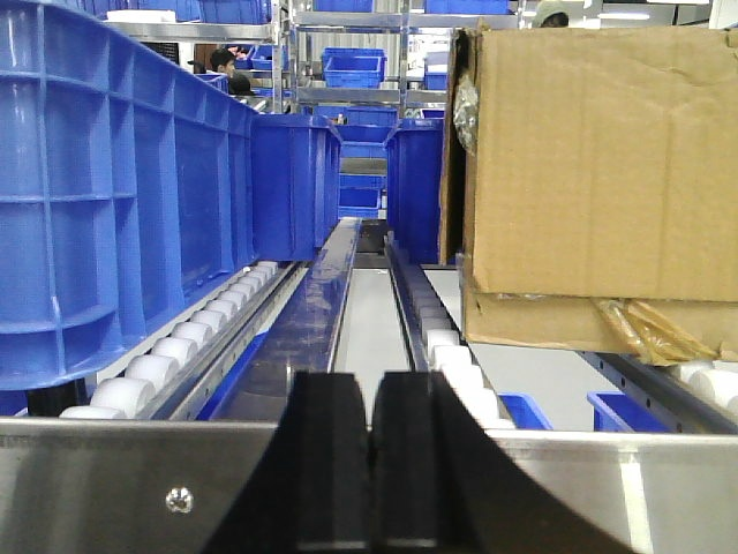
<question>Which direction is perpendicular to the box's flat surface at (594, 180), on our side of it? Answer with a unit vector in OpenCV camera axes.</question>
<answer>[-0.12, 0.13, -0.98]</answer>
